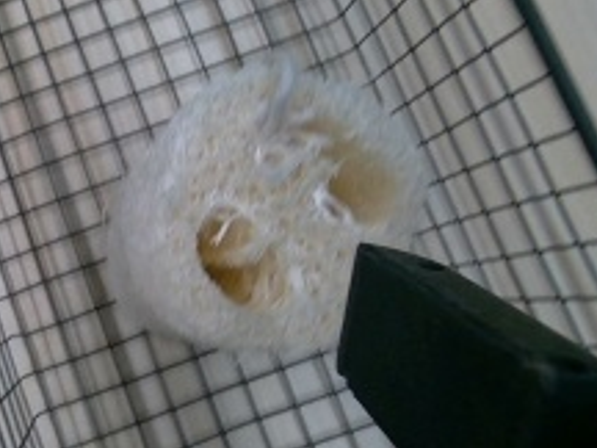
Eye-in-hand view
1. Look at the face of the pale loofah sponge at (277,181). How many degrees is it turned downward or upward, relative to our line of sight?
0 degrees
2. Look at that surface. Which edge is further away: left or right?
right
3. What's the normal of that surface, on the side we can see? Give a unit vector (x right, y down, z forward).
(0.47, 0.07, -0.88)
